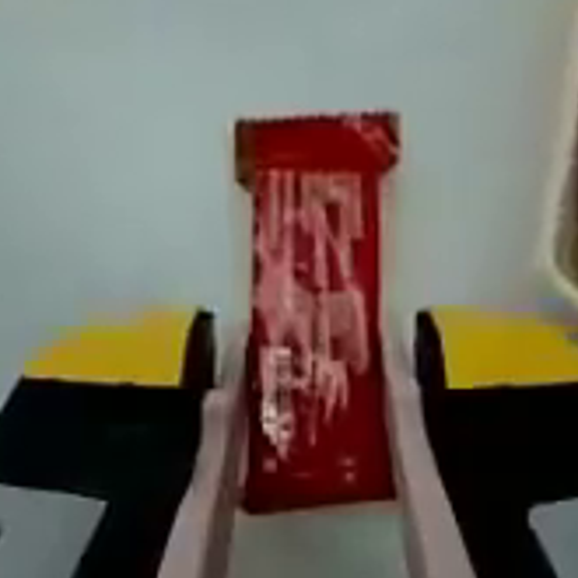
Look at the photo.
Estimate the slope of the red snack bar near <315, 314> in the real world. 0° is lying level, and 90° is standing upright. 4°
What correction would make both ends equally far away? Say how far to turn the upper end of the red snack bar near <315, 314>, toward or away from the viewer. turn it 17° toward the viewer
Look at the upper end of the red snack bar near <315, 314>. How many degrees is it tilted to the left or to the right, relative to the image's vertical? 2° to the left
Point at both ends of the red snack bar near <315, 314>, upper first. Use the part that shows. <310, 115> and <321, 510>
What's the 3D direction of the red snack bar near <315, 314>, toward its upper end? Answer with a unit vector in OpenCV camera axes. [-0.01, -0.95, 0.31]
